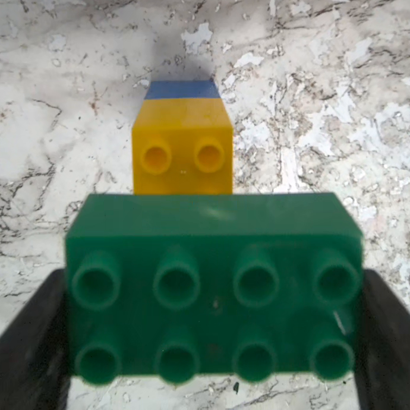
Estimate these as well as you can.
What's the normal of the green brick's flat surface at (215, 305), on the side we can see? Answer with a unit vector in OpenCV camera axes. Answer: [0.00, 0.41, -0.91]
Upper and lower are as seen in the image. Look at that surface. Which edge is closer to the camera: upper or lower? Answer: upper
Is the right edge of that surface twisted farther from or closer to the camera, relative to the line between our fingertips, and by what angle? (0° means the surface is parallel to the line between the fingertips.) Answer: 0°
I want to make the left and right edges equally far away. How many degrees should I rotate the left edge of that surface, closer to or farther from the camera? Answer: turn it farther from the camera by 1°
